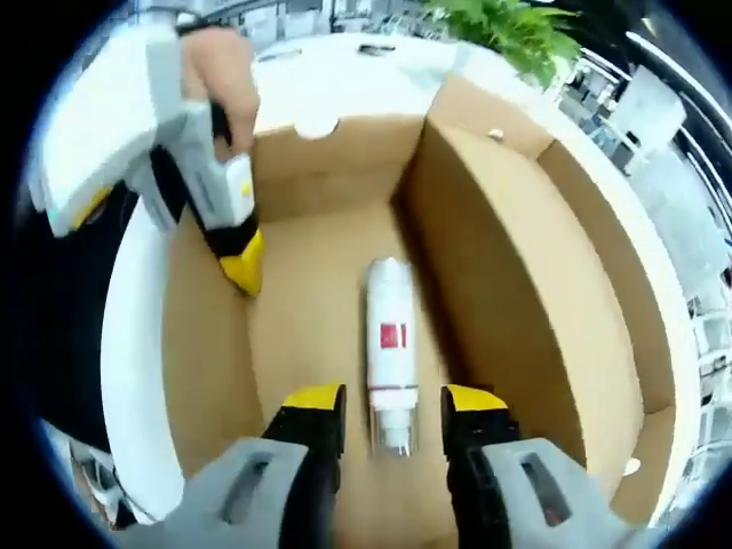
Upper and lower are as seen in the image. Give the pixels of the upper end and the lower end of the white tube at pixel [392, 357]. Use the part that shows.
[390, 257] and [393, 456]
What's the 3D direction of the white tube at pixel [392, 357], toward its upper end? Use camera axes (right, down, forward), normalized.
x=0.01, y=-0.94, z=0.34
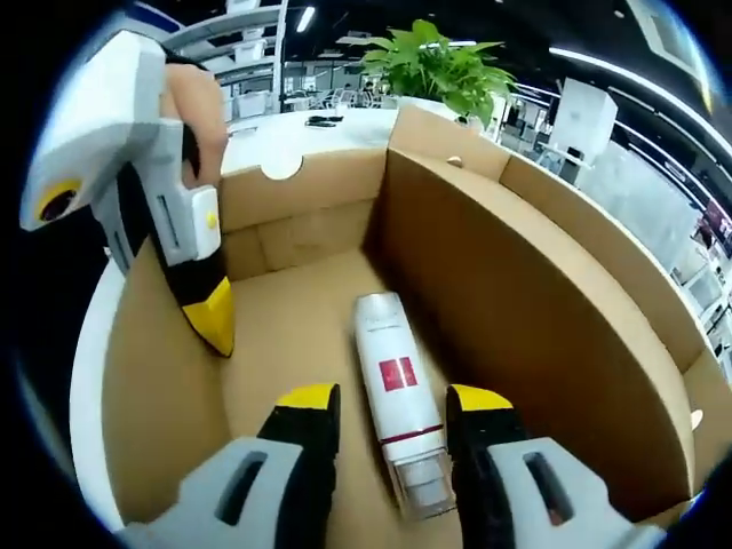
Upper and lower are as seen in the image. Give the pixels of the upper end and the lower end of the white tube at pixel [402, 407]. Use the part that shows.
[371, 294] and [435, 515]
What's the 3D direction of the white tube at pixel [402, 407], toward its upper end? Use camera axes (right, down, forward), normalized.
x=-0.20, y=-0.77, z=0.61
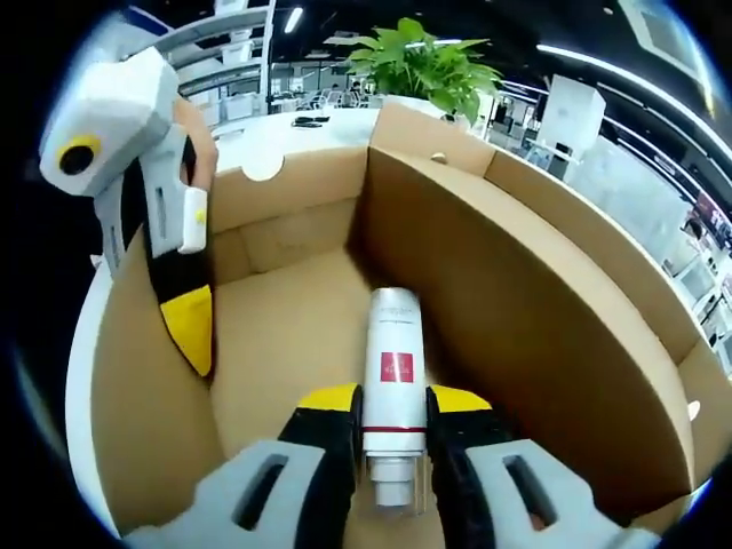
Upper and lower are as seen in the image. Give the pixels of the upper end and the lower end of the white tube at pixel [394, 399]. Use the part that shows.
[394, 288] and [392, 507]
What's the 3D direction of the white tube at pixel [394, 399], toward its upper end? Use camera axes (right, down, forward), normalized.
x=0.07, y=-0.71, z=0.70
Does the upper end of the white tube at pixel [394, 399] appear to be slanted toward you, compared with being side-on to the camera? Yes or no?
No.
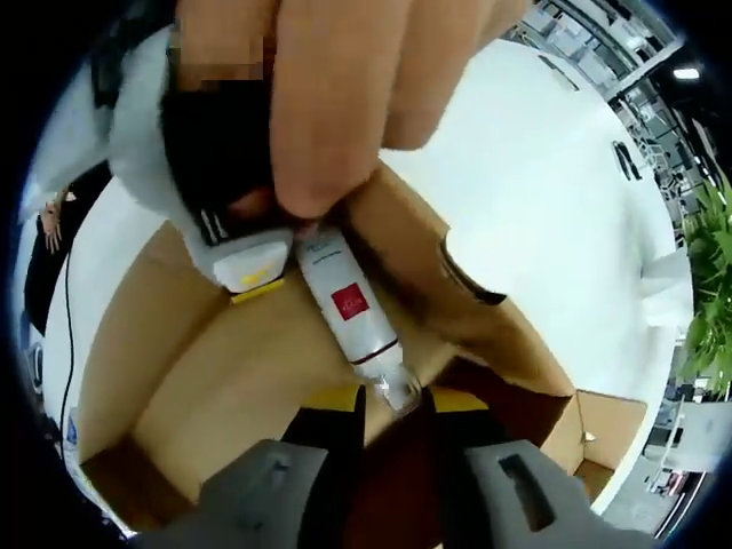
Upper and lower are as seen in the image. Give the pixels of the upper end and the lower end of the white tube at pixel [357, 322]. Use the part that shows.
[310, 235] and [408, 407]
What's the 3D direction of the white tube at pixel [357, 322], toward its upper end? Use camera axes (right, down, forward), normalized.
x=-0.48, y=-0.88, z=0.05
